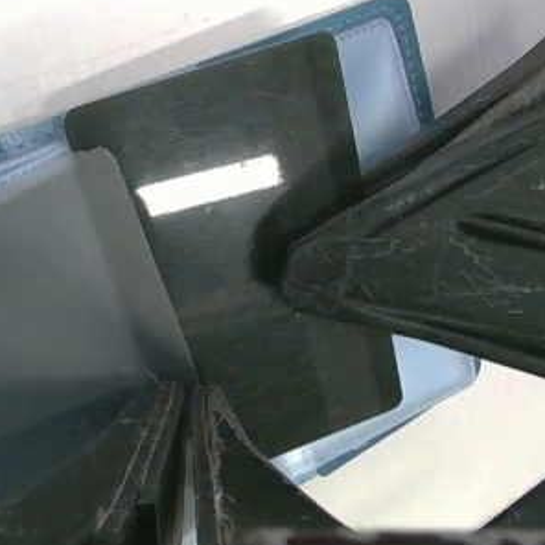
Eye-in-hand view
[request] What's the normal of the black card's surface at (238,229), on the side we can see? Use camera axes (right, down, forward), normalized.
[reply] (0.39, 0.24, -0.89)
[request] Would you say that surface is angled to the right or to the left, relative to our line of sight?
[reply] right
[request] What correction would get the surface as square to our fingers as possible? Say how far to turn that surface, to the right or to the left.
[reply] turn it left by 22°
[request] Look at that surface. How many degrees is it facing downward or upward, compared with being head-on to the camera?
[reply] down by 12°
